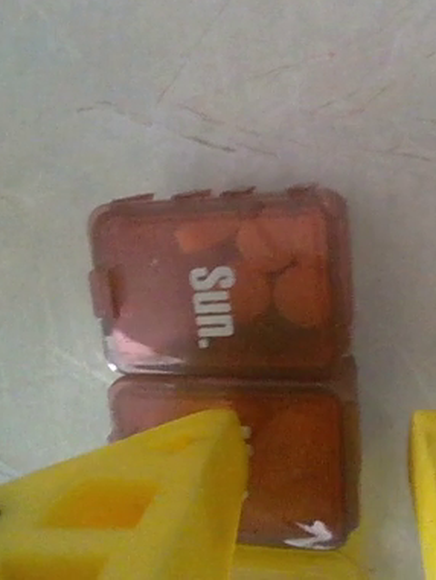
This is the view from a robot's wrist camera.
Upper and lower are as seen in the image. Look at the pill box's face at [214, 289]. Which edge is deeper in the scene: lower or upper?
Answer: The lower edge.
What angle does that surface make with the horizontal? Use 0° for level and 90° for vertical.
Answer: 1 degree.
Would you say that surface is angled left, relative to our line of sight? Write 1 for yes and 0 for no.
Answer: 1
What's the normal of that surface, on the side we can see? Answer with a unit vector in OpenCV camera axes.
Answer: x=-0.34, y=0.26, z=-0.90
